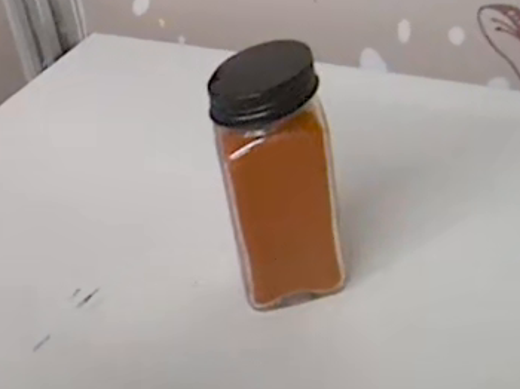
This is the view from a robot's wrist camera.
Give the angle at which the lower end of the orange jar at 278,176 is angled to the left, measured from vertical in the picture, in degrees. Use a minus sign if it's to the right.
-9
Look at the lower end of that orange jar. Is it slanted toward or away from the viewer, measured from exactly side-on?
away from the viewer
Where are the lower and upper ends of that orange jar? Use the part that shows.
297,302 and 258,45
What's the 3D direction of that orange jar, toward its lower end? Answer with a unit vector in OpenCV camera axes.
x=0.18, y=0.85, z=0.50
